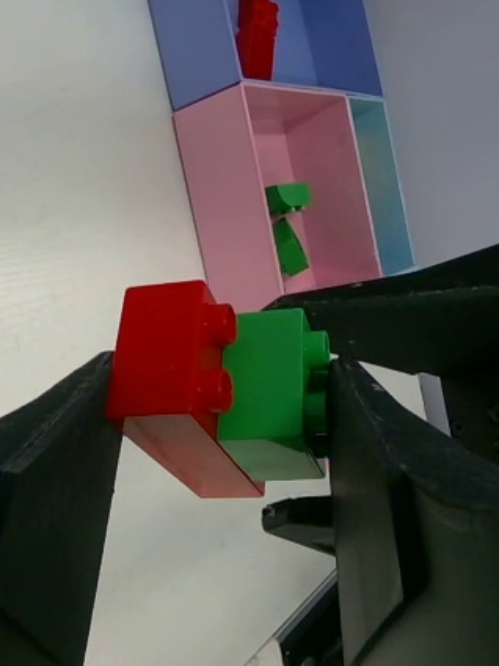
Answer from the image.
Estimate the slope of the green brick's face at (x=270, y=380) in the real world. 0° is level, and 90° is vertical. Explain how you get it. Normal (right, down, forward): [-0.18, -0.42, -0.89]
Up: [0.76, -0.08, -0.64]
Result: 62 degrees.
